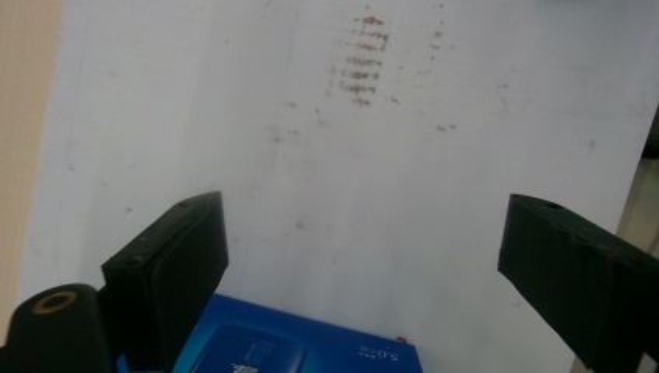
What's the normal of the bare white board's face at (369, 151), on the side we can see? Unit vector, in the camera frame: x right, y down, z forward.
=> (-0.06, 0.07, -1.00)
